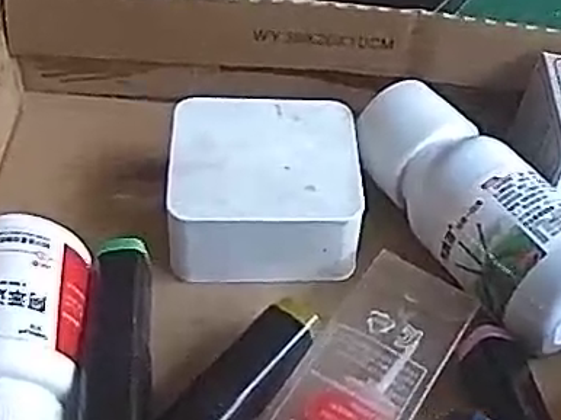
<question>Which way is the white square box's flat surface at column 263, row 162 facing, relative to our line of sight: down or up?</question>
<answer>Up</answer>
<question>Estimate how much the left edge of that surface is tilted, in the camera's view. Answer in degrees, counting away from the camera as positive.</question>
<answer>-3</answer>
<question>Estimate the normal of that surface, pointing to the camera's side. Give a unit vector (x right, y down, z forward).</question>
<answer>(0.04, -0.67, -0.74)</answer>
